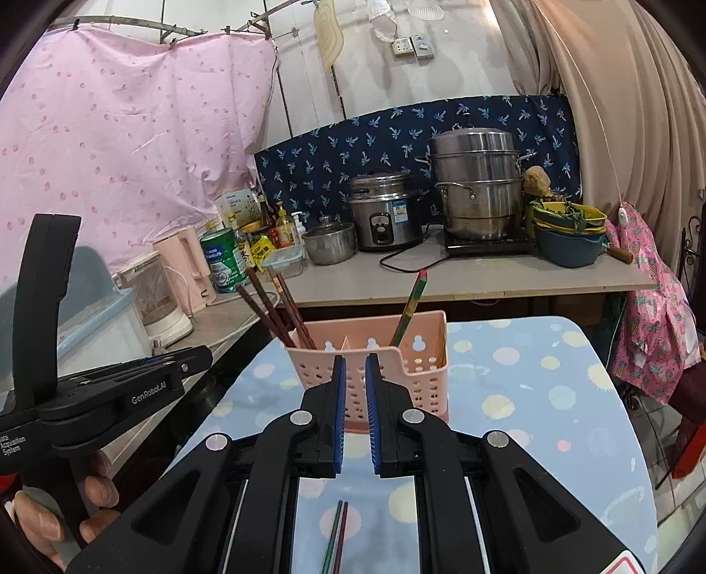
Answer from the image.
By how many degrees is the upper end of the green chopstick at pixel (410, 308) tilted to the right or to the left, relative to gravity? To the right by 27°
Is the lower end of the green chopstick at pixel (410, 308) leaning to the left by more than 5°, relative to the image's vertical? Yes
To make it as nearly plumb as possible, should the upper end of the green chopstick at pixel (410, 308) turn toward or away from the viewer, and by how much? Turn it away from the viewer by 5°
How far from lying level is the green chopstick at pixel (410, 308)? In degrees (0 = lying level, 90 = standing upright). 63°
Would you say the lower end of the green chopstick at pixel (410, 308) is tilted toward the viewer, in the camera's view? No
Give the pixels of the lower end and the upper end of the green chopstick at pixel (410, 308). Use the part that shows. (393, 347) and (425, 270)
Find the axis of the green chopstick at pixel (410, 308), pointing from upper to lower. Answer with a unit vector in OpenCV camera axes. [-0.24, 0.84, 0.49]
